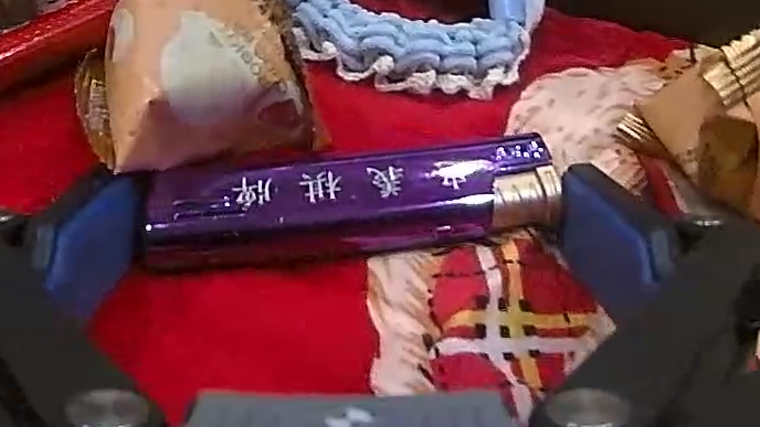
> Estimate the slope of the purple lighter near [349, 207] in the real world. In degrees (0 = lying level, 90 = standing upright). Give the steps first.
Ends: right [560, 180]; left [138, 223]
Axis, left to right (right, down, forward): x=0.98, y=-0.11, z=0.17
Up: x=0.03, y=-0.58, z=-0.81
Result: 2°
